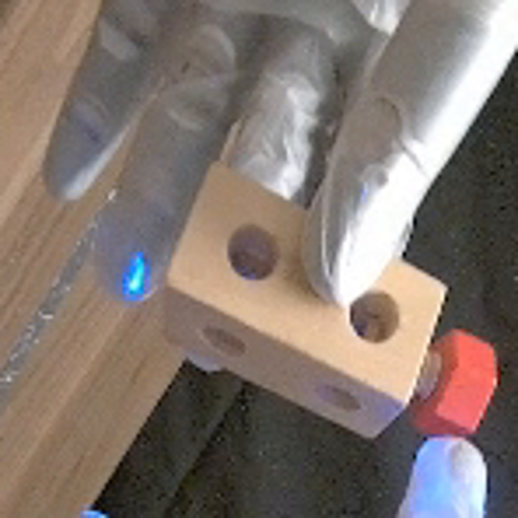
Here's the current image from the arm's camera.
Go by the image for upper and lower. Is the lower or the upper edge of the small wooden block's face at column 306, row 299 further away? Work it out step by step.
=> Normal (right, down, forward): [0.07, -0.53, -0.84]
Result: Upper
